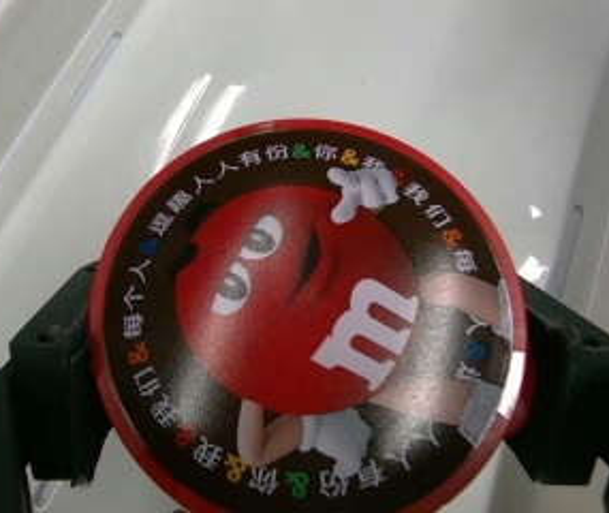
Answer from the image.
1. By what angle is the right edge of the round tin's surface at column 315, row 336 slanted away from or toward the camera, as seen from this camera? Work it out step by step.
Normal (right, down, forward): x=0.08, y=-0.30, z=-0.95
Result: Away from the camera by 6°.
